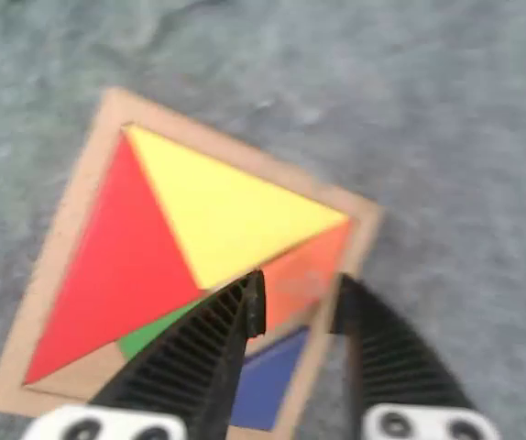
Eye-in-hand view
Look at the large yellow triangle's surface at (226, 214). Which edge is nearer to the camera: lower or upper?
Upper.

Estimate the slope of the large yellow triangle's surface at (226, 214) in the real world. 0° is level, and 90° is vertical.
1 degree.

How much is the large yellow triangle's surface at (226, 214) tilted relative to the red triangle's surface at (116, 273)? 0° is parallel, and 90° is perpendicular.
2 degrees.

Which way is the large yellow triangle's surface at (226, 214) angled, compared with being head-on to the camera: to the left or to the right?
Right.

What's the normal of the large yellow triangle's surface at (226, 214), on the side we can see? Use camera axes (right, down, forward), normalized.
[0.25, 0.15, -0.96]

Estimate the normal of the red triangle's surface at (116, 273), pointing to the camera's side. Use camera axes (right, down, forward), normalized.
[0.21, 0.15, -0.97]

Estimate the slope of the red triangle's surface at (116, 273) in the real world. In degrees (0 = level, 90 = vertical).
2 degrees.

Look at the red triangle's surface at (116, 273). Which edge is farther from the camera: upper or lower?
Lower.

